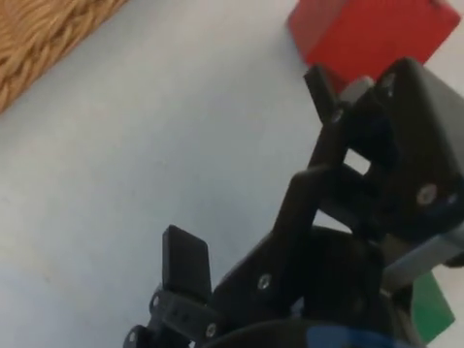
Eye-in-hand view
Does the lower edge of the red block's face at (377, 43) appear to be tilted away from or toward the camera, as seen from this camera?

Away from the camera

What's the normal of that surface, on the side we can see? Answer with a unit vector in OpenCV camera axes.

[-0.05, 0.56, -0.82]

